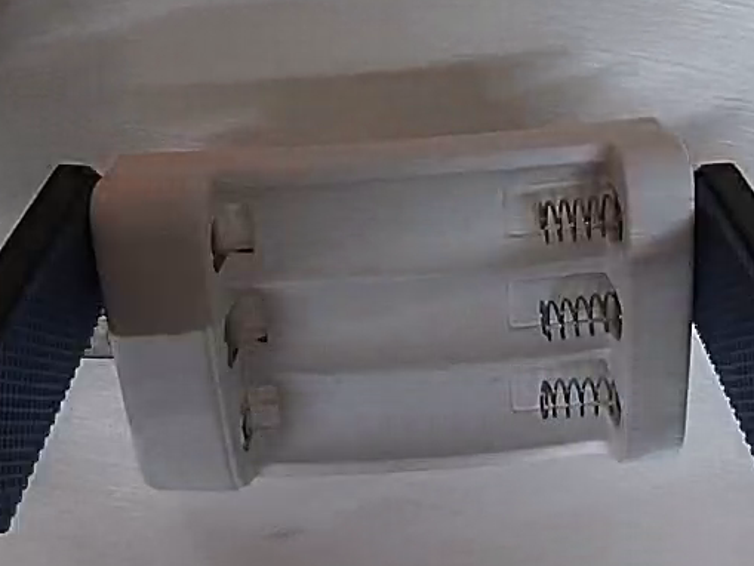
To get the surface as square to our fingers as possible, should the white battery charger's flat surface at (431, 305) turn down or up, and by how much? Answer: Turn it down by 18 degrees
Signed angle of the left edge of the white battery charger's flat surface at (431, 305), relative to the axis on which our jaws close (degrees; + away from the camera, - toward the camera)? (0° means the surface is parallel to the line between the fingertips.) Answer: 2
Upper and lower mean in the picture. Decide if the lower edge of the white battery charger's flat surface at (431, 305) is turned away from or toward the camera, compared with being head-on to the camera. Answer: Away
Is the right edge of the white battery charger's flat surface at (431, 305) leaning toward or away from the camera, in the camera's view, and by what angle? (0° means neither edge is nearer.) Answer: 0 degrees
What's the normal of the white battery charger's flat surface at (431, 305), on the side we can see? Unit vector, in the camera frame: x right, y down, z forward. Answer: (-0.05, 0.31, -0.95)
